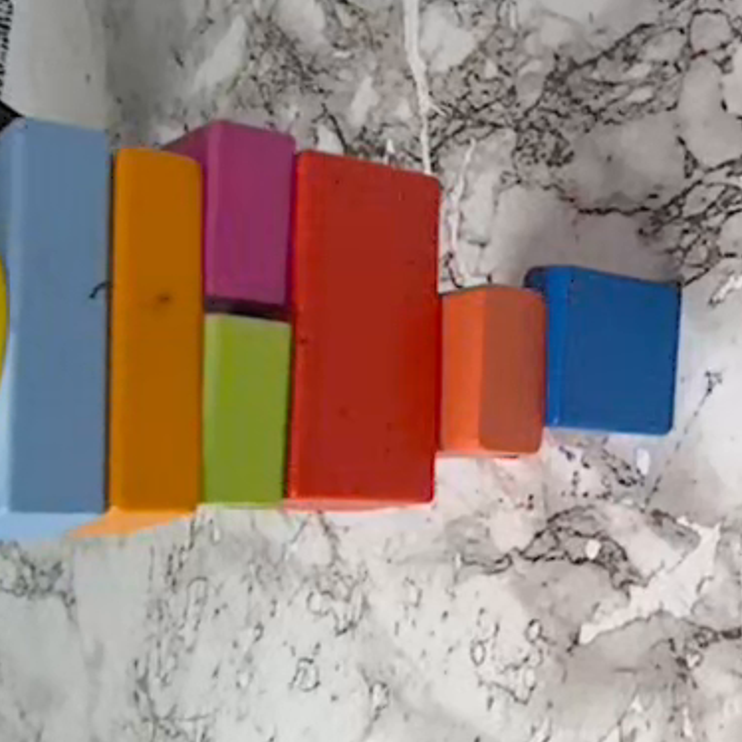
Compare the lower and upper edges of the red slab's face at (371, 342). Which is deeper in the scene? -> Upper
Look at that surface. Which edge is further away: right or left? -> Right
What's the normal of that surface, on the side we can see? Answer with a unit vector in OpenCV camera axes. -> x=0.48, y=-0.11, z=-0.87
